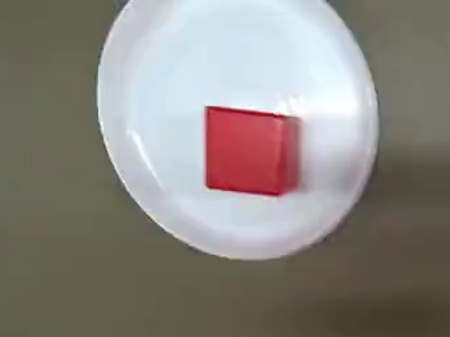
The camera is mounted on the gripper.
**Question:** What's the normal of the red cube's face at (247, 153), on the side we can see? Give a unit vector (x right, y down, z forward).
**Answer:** [-0.30, 0.10, -0.95]

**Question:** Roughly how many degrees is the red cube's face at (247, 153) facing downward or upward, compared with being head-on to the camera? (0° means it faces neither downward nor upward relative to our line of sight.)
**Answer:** Down by 4°

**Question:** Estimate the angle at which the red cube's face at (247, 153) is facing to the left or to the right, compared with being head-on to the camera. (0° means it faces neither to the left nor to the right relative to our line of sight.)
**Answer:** Left by 15°

